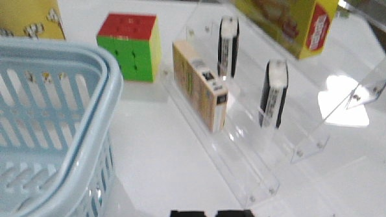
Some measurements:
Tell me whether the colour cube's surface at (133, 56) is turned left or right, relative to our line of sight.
Left
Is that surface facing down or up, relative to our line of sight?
Down
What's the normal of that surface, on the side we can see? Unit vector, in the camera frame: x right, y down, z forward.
(-0.08, 0.69, -0.72)
